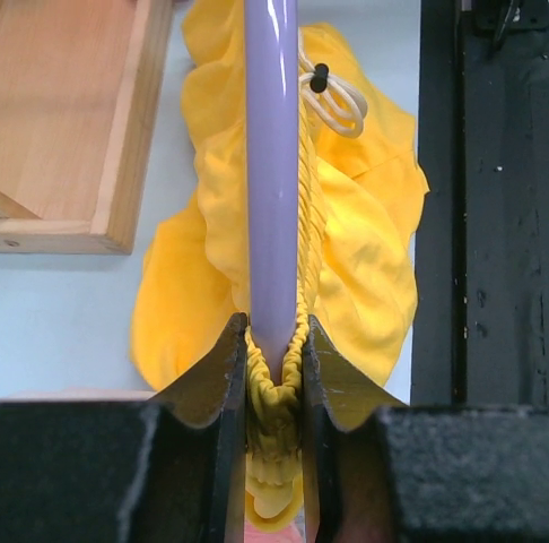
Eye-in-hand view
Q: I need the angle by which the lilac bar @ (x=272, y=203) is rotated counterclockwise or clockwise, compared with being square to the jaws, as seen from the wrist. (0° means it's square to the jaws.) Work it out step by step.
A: Ends: upper (x=275, y=0); lower (x=270, y=382)
Axis, lower to upper (right, down, forward): [0.01, -0.98, -0.19]
Fingers: [0.01, -0.77, 0.64]
Result: Clockwise by 2 degrees.
